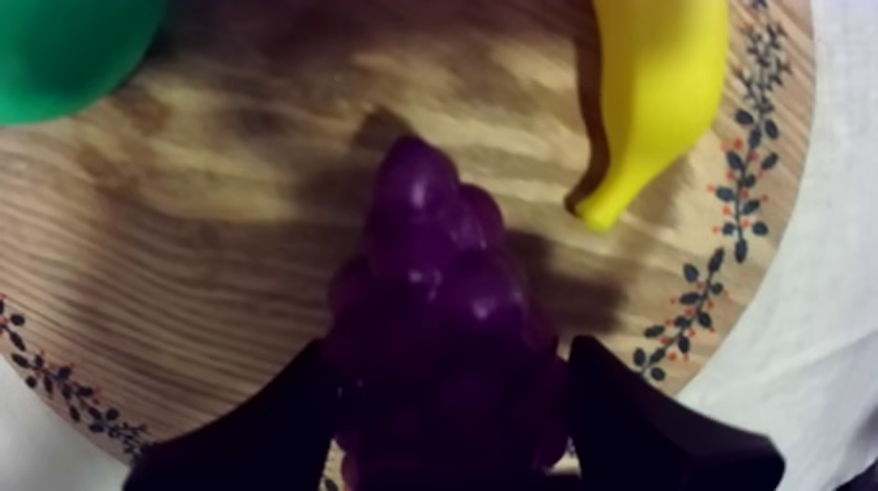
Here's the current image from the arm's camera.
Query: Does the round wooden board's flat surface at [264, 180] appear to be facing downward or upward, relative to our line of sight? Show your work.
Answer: Normal (right, down, forward): (0.09, 0.38, -0.92)
Result: Down
